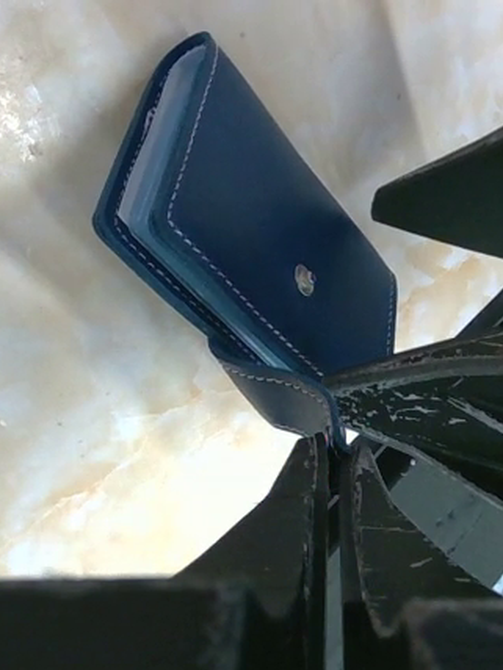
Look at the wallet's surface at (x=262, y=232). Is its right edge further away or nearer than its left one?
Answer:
Further away
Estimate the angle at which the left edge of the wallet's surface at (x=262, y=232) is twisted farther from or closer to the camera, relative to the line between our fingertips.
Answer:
57° closer
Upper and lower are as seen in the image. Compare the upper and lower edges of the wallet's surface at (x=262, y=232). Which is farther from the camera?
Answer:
Upper
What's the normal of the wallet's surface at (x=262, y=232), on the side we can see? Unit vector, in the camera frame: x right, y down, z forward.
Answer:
(0.78, -0.22, -0.59)
